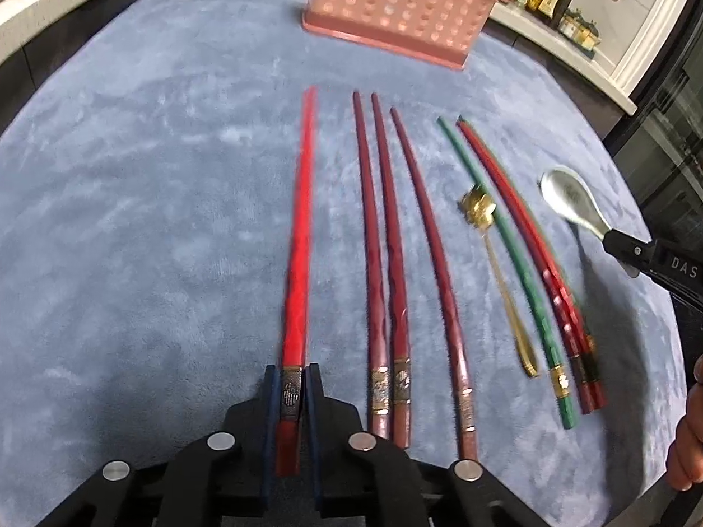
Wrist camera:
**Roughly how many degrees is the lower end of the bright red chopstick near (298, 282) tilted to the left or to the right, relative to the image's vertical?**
4° left

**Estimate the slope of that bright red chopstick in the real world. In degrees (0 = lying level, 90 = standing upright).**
4°

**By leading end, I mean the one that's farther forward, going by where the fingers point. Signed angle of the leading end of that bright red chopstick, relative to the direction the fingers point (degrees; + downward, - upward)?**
-45

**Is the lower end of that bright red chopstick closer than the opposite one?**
Yep

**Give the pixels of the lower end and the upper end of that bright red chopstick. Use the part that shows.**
(284, 477) and (310, 86)

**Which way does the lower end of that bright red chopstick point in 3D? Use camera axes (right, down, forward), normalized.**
(0.02, 0.84, -0.55)

